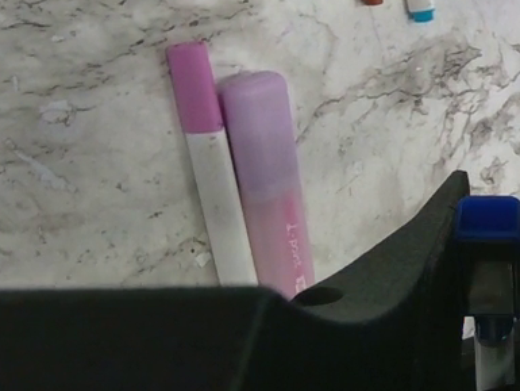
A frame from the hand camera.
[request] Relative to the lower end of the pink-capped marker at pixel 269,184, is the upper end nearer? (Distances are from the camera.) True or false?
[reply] true
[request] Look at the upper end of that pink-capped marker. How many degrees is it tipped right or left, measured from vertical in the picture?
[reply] left by 10°
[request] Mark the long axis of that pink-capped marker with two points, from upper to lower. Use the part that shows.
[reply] 250,73 and 289,298
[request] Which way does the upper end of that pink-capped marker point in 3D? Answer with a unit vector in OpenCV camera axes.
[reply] [-0.17, -0.88, -0.44]
